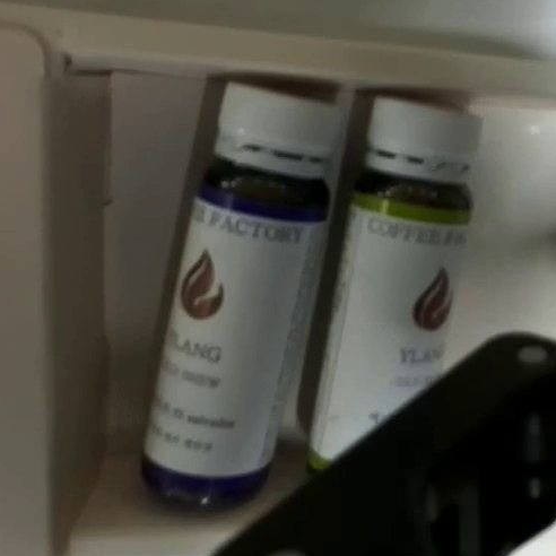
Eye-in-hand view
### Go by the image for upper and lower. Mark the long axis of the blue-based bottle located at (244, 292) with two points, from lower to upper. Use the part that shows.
(199, 506) and (286, 93)

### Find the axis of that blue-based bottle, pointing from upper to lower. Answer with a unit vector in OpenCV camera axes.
x=-0.18, y=0.95, z=0.25

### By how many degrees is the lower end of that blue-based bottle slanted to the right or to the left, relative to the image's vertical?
12° left

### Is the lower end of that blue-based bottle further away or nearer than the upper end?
Further away

